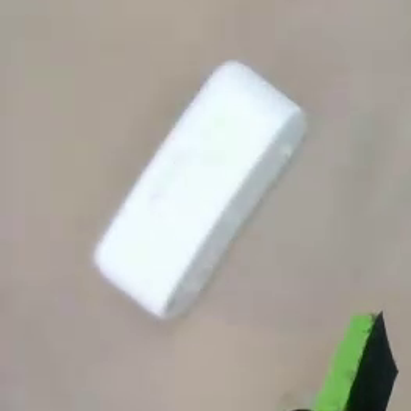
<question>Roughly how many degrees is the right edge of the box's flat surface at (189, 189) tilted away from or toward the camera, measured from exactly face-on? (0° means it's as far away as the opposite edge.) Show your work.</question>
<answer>Normal (right, down, forward): x=-0.23, y=-0.08, z=-0.97
Result: toward by 15°</answer>
